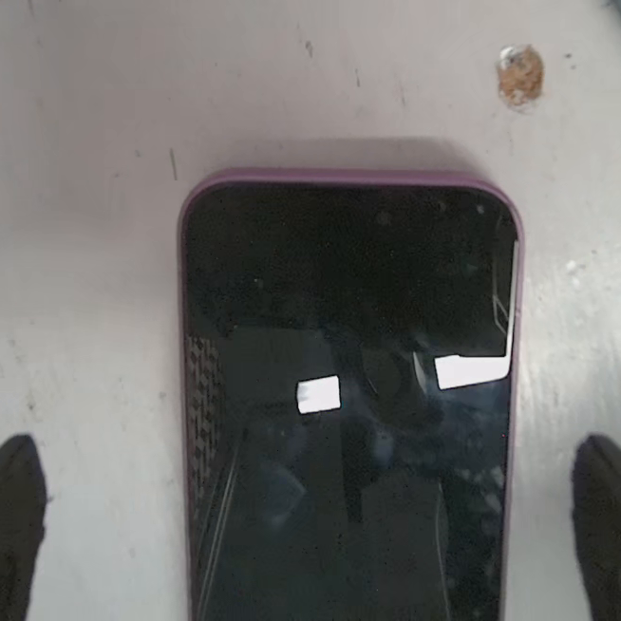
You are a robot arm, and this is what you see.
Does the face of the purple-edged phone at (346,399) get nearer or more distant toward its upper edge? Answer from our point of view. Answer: nearer
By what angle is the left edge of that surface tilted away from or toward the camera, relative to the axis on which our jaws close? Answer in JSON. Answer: {"direction": "away", "degrees": 4}
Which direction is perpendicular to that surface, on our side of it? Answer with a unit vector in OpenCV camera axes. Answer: [-0.04, 0.41, -0.91]
